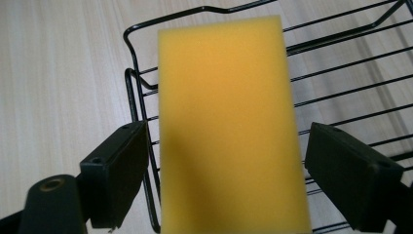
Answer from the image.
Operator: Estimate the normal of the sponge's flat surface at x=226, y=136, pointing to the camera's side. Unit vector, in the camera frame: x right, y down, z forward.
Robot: [-0.09, -0.19, -0.98]
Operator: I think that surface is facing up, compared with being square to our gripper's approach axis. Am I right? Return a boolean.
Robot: true
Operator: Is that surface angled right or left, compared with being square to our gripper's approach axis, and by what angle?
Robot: 7° left
